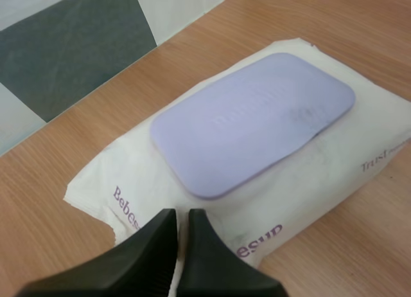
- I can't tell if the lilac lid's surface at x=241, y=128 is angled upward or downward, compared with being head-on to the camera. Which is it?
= up
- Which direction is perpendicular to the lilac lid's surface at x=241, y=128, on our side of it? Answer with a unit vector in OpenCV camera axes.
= (-0.16, -0.51, -0.85)
